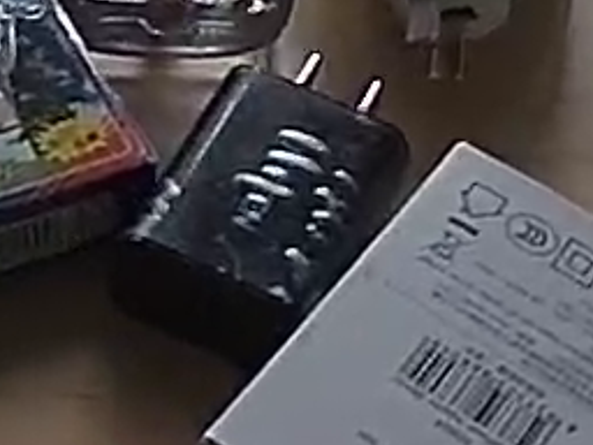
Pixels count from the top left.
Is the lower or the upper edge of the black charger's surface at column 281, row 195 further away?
upper

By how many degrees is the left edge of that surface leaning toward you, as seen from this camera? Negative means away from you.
13

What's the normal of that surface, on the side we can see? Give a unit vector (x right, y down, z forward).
x=0.18, y=-0.59, z=-0.79

